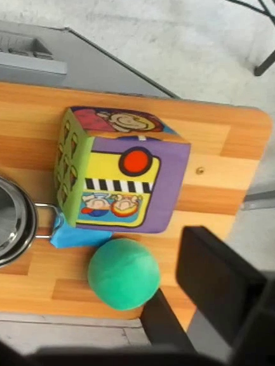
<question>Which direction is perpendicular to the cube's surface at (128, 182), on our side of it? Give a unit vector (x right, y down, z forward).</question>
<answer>x=0.32, y=0.41, z=-0.85</answer>
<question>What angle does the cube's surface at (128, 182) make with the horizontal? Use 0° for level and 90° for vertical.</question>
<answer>1 deg</answer>
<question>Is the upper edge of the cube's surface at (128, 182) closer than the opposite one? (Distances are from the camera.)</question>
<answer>yes</answer>
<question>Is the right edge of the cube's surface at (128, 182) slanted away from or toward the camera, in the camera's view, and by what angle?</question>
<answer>away from the camera by 20 deg</answer>
